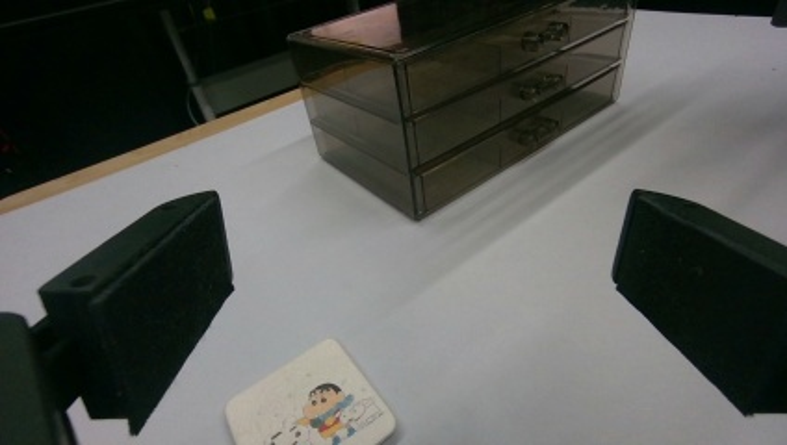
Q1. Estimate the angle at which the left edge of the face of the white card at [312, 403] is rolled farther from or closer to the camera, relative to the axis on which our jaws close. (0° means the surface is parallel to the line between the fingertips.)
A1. Farther by 7 degrees.

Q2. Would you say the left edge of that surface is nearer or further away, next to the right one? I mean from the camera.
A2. Further away.

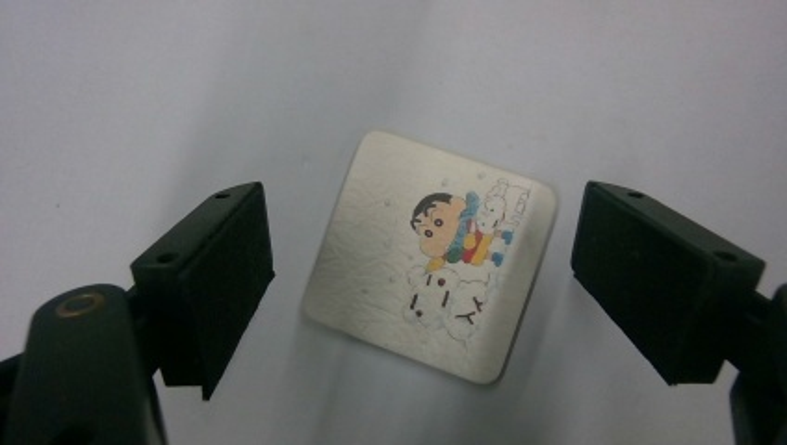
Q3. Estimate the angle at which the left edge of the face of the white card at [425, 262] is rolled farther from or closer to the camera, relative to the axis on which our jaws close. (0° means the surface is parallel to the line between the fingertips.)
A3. Farther by 4 degrees.

